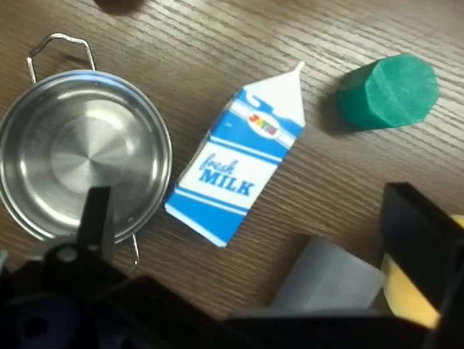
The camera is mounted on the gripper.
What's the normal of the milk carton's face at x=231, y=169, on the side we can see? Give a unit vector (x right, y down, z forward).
[0.21, 0.16, -0.97]
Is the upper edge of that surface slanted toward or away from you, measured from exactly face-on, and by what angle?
9° toward
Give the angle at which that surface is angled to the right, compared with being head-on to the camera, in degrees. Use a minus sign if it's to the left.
12
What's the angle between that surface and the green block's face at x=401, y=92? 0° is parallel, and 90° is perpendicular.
10°
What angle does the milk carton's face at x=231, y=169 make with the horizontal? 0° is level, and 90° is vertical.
8°
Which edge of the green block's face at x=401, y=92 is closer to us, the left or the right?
left
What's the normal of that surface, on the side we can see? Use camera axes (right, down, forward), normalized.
[0.08, 0.06, -1.00]
